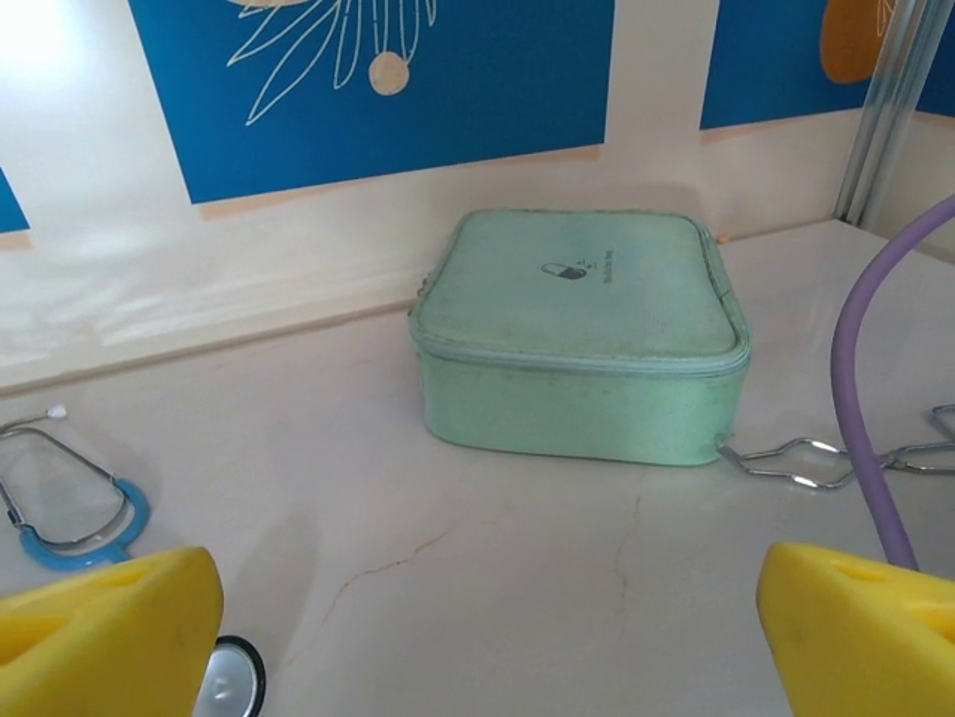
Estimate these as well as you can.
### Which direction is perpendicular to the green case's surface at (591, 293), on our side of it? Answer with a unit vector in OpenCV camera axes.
x=-0.04, y=-0.82, z=-0.57

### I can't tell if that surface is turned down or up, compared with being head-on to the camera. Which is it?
Up.

